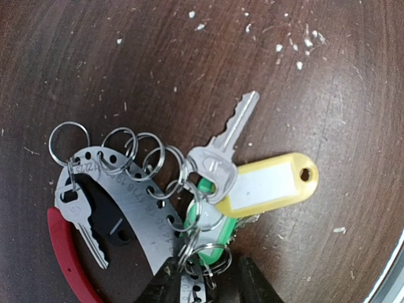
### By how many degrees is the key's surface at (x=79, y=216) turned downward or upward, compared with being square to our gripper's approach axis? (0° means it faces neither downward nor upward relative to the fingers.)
upward by 17°

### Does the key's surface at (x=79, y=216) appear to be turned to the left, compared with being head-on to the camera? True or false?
true

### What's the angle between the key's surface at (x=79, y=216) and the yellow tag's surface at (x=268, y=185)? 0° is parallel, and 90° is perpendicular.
8°

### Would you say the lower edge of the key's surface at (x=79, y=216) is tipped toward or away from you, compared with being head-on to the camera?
away from me

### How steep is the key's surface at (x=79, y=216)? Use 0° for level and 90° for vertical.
6°

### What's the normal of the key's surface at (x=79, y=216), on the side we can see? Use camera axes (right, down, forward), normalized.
[-0.08, 0.11, -0.99]

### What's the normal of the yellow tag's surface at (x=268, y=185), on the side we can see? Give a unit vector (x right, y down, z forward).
[-0.11, -0.03, -0.99]

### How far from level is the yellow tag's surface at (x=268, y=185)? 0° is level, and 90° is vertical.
2°

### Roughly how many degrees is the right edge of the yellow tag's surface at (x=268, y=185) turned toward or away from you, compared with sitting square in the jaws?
toward me by 4°

